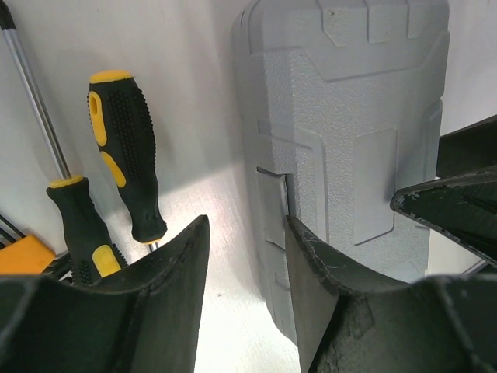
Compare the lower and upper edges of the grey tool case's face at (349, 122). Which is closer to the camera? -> upper
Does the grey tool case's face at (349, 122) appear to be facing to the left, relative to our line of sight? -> nope
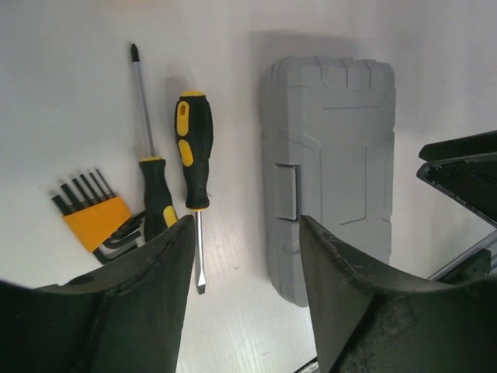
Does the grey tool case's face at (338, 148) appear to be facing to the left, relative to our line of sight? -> nope
